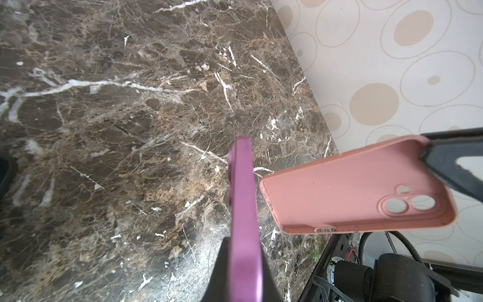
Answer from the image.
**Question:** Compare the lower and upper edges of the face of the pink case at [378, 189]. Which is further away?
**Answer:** lower

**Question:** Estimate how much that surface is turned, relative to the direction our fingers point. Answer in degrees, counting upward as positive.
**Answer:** 0

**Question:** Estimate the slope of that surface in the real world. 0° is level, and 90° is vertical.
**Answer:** 69 deg

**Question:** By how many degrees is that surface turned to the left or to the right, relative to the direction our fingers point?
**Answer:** 22 deg left

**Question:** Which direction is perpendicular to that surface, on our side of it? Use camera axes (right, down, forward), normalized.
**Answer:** (-0.35, 0.42, -0.84)

